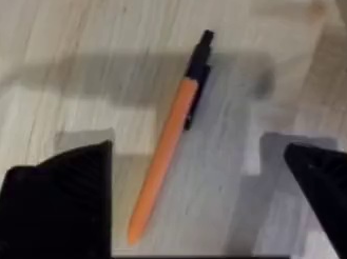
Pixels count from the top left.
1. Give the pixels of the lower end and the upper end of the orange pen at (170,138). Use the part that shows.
(129,244) and (212,32)
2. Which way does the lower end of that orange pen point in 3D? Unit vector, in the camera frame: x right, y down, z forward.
x=-0.36, y=0.93, z=0.02
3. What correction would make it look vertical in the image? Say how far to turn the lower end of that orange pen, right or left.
Turn it right by 21°
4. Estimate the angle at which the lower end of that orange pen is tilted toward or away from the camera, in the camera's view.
Away by 3°
